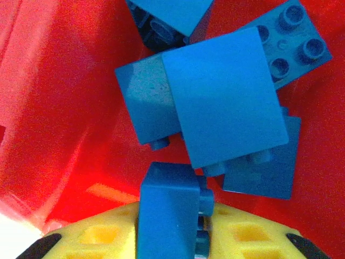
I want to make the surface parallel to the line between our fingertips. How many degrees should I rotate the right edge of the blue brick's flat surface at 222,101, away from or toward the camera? Turn it away from the camera by 3 degrees
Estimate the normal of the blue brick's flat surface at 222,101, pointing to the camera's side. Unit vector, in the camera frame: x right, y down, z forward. x=-0.05, y=0.01, z=-1.00
